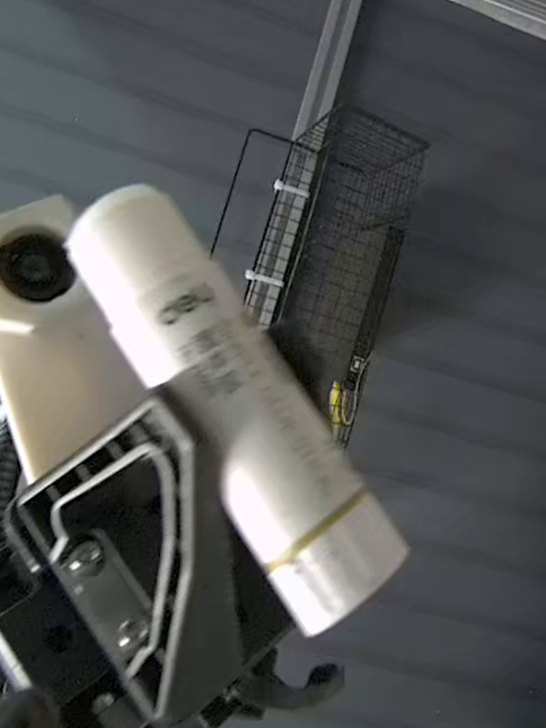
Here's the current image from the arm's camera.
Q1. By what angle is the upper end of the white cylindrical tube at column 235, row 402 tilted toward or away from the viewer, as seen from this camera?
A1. 7 degrees away from the viewer

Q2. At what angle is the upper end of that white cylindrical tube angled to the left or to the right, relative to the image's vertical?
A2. 32 degrees to the left

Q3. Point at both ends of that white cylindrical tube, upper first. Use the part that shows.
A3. column 105, row 196 and column 362, row 602

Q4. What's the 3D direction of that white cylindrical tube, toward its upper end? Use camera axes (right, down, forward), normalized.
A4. [-0.55, -0.82, 0.12]

